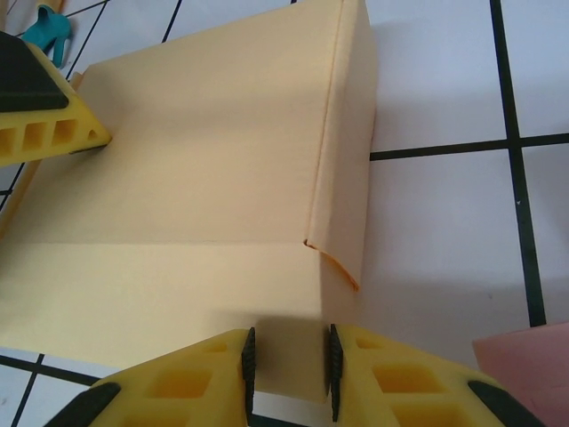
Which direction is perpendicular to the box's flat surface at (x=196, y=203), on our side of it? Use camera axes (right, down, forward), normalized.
(-0.40, -0.36, -0.84)
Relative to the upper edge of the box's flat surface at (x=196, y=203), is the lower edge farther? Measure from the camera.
No
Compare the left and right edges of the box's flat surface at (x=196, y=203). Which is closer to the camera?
The right edge
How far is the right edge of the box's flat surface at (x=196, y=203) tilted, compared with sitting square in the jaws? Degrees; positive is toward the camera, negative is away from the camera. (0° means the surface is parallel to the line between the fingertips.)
23
